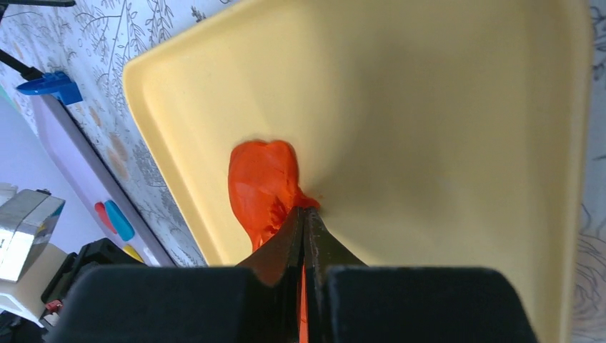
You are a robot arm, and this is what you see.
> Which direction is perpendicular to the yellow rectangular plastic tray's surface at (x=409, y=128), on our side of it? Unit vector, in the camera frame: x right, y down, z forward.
[-0.61, 0.45, -0.65]
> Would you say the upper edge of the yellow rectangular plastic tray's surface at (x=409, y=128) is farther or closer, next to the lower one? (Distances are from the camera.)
Closer
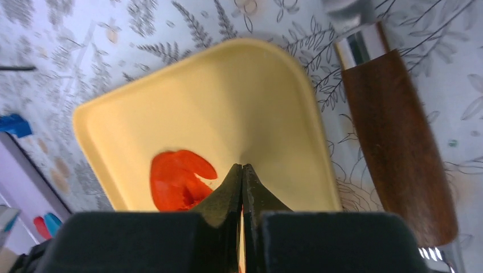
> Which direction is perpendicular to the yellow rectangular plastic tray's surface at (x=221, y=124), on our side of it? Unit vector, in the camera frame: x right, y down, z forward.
[-0.49, 0.38, -0.79]
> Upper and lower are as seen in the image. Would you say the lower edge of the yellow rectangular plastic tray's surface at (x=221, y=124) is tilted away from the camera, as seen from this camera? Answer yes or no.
Yes
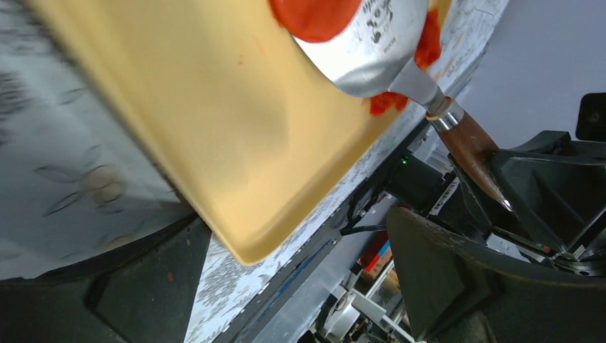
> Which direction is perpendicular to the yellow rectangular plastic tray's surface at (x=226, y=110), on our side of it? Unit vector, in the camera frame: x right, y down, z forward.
[0.75, 0.54, -0.39]
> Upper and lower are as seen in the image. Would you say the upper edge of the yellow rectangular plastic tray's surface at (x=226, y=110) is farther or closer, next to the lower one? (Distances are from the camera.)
Closer
